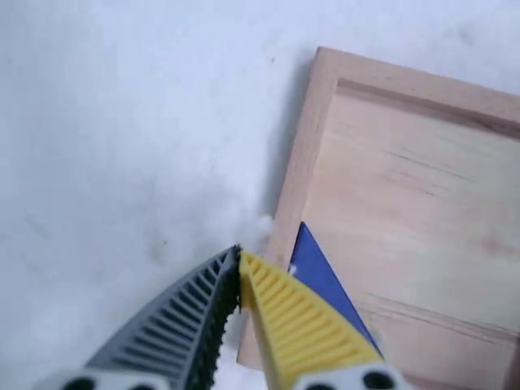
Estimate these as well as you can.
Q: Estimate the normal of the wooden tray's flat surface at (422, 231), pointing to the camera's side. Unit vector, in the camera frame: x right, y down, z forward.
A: [0.02, 0.04, -1.00]
